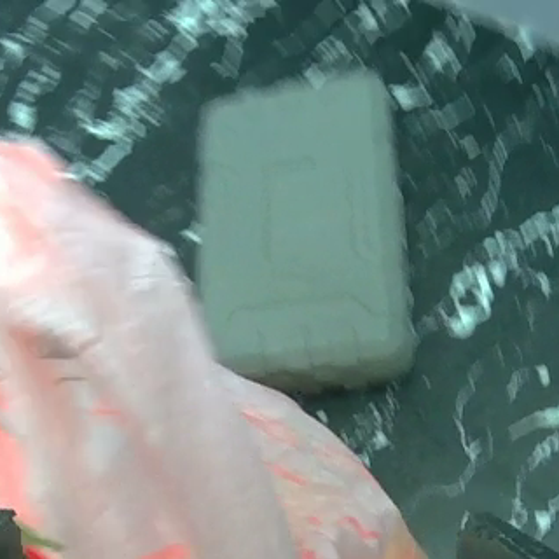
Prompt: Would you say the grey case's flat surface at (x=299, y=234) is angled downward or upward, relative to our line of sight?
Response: Upward.

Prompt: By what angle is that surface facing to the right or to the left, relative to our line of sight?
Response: To the left by 14°.

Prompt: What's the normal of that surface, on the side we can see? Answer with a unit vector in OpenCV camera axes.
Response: x=-0.23, y=-0.49, z=-0.84

